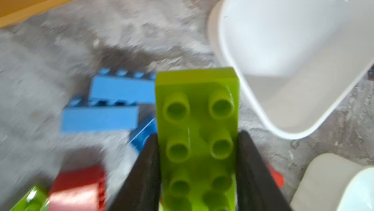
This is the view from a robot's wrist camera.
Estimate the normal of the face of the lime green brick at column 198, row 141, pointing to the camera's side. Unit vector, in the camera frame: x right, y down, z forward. (0.04, 0.45, -0.89)
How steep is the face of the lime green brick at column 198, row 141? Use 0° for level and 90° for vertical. 16 degrees
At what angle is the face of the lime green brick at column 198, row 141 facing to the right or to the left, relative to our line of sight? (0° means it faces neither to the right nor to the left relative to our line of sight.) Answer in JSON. {"direction": "right", "degrees": 6}
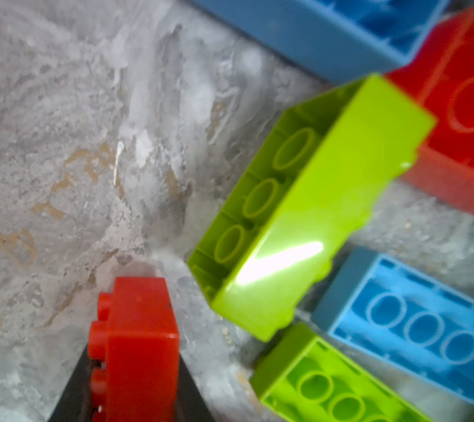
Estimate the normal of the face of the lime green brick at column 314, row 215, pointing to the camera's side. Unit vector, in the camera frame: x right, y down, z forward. (0.38, 0.16, -0.91)
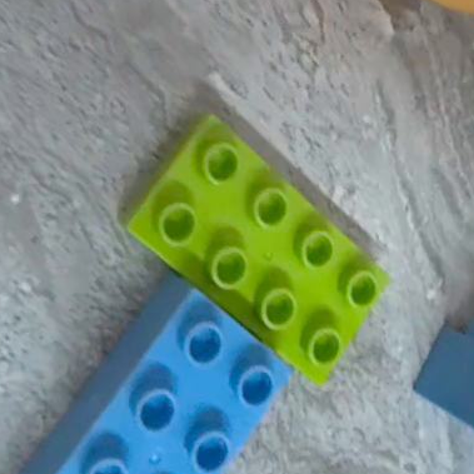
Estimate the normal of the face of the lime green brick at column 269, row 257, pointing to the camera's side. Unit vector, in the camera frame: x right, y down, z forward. (0.30, 0.21, -0.93)
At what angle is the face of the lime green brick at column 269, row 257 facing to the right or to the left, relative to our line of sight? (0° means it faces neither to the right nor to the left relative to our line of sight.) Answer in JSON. {"direction": "right", "degrees": 20}
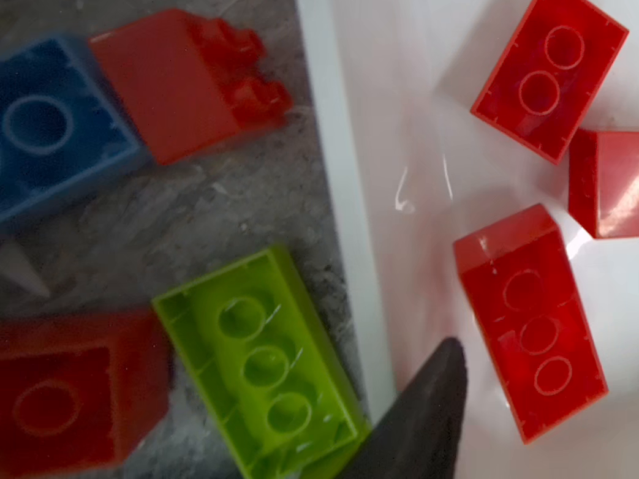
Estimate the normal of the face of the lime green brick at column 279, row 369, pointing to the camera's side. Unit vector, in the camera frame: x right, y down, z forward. (-0.32, 0.28, -0.91)
